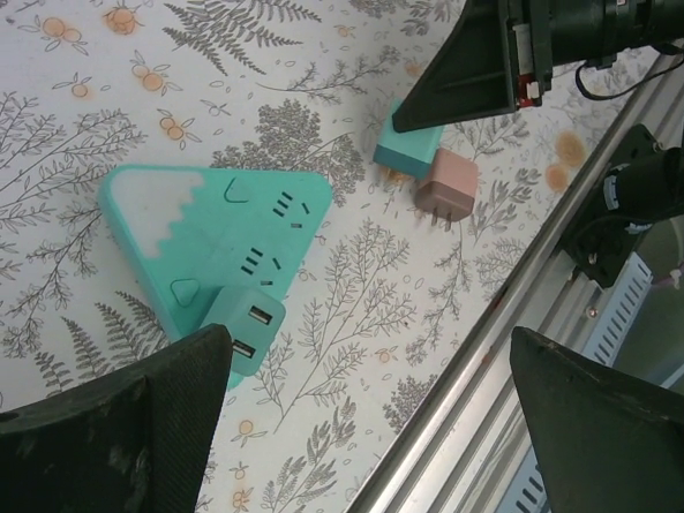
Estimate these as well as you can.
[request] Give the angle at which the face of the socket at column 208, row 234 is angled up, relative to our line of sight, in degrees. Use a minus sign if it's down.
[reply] 10
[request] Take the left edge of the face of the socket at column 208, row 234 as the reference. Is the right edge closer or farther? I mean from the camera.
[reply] Farther
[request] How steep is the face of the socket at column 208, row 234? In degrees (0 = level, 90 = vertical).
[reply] 11°
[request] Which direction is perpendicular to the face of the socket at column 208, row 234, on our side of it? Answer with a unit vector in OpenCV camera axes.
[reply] x=0.51, y=-0.12, z=-0.85
